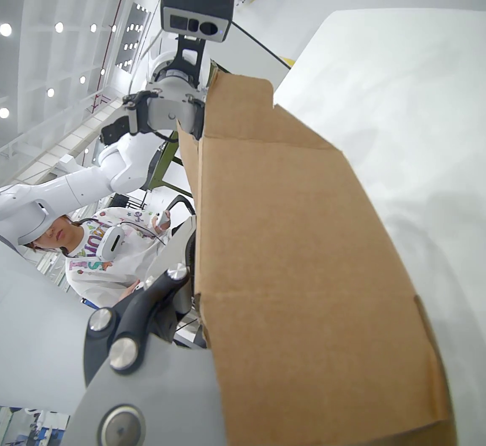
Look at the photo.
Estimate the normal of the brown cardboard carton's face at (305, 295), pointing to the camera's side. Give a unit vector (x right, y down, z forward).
x=0.16, y=-0.53, z=-0.83
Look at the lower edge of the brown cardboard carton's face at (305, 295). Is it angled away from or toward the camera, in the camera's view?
toward the camera
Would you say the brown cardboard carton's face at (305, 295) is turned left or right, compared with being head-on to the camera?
right
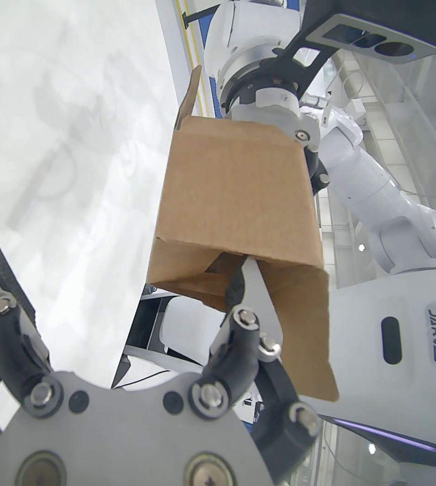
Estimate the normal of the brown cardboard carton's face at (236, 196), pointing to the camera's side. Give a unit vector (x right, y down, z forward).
x=0.29, y=-0.47, z=-0.84
